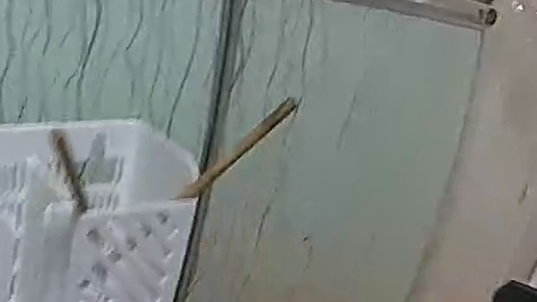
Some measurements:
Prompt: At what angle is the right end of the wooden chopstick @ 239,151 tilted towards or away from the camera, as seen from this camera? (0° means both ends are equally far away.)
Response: Towards the camera by 7°

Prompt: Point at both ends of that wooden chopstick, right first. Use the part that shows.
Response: 296,99 and 180,201

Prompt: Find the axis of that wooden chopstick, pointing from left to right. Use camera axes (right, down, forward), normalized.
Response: [0.77, -0.64, -0.08]

